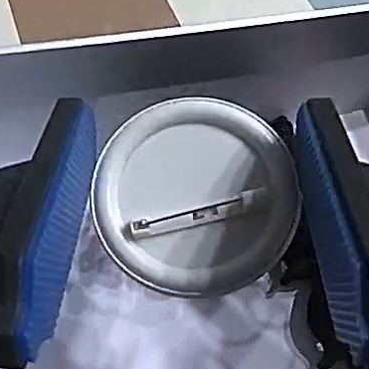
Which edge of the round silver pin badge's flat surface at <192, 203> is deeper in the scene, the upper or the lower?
the upper edge
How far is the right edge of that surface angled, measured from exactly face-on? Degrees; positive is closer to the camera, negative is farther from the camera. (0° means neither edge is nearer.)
3
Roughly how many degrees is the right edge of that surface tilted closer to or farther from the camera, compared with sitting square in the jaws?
closer to the camera by 3 degrees
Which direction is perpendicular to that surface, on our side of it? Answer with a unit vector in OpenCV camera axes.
(-0.06, -0.24, -0.97)
